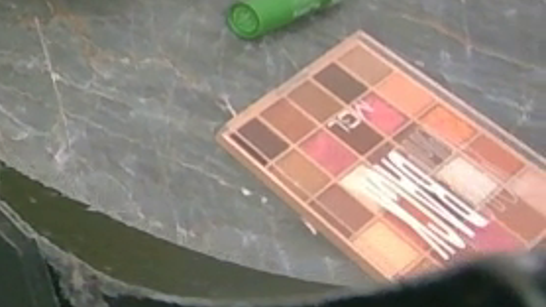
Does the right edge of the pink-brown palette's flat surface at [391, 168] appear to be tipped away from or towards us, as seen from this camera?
away
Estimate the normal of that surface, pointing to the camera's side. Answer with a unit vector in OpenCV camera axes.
[0.44, -0.52, -0.73]
